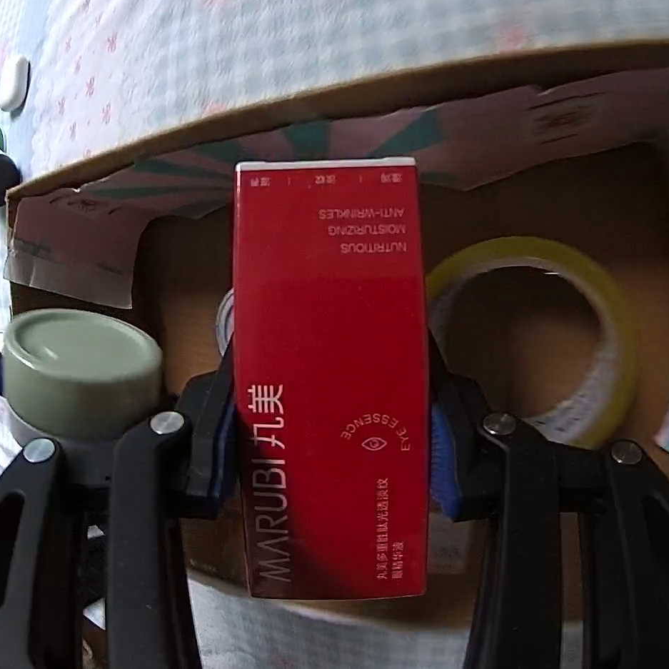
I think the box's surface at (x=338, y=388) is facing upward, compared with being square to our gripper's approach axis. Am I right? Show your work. Normal (right, down, forward): x=0.01, y=-0.01, z=-1.00
Fingers: x=-0.01, y=-0.48, z=0.88
Result: yes
